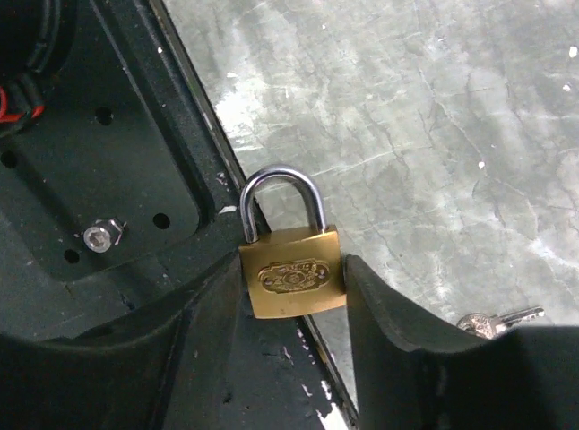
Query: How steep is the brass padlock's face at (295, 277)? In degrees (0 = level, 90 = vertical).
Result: 5°
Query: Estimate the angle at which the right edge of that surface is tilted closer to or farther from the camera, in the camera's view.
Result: closer by 2°
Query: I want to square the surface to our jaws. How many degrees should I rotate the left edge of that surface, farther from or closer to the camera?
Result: 0°
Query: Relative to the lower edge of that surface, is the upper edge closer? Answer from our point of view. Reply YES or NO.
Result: YES
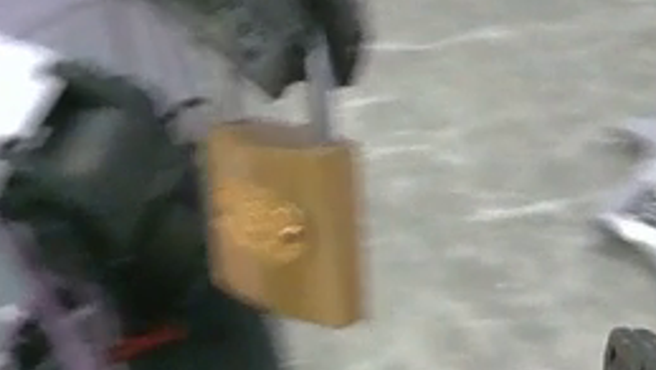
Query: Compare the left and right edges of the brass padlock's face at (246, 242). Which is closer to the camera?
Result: right
